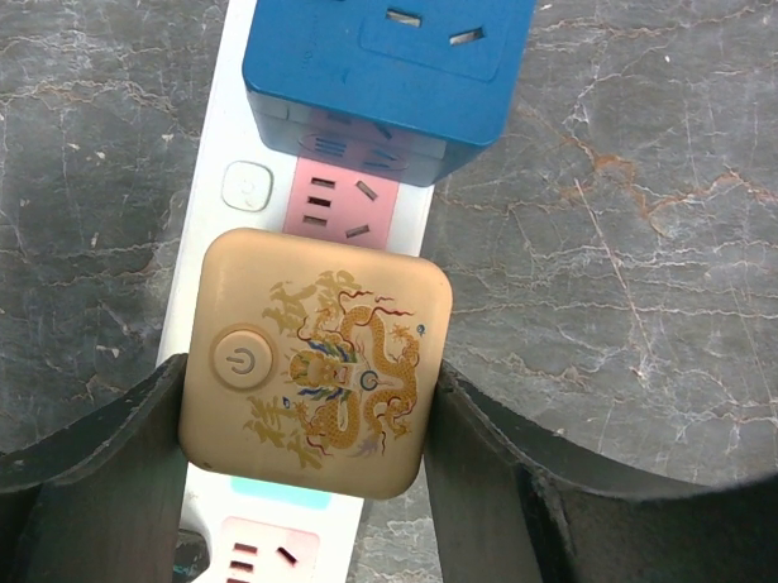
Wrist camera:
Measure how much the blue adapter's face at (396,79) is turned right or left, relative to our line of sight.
right by 7 degrees
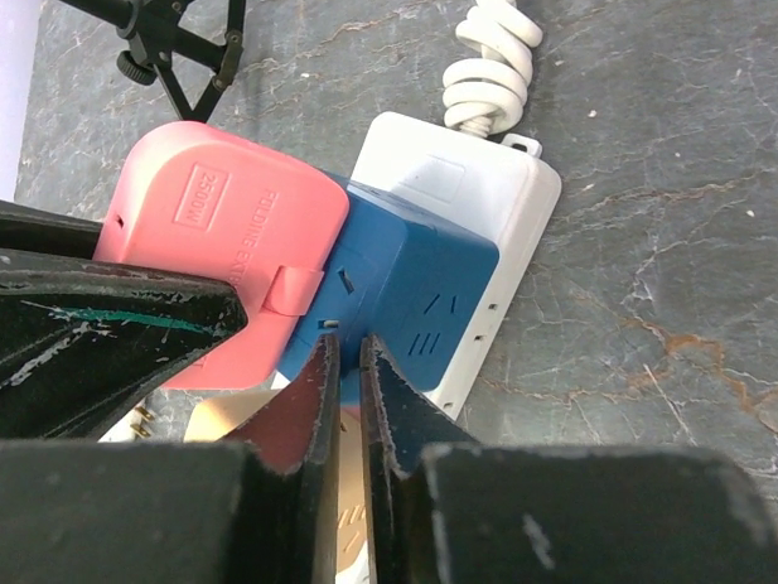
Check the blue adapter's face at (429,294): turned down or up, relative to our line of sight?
down
